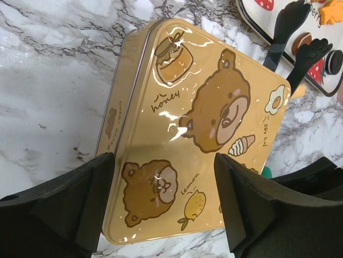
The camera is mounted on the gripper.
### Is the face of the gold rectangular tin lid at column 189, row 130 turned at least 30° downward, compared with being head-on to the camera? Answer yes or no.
No

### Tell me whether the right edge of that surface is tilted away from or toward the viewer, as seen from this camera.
Away from the viewer

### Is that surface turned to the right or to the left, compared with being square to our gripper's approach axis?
To the right

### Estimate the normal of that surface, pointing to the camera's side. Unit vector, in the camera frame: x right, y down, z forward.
[0.51, 0.24, -0.83]

